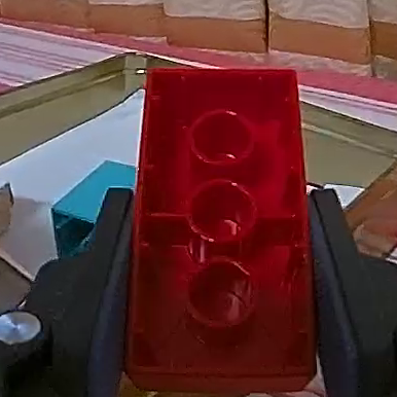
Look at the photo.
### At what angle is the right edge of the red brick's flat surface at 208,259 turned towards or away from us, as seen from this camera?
7° towards

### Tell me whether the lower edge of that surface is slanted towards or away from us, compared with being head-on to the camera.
towards

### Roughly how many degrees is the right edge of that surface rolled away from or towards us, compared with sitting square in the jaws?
6° towards

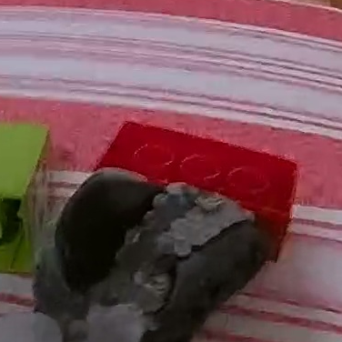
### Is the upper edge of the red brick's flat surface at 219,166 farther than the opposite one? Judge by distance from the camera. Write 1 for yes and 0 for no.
1

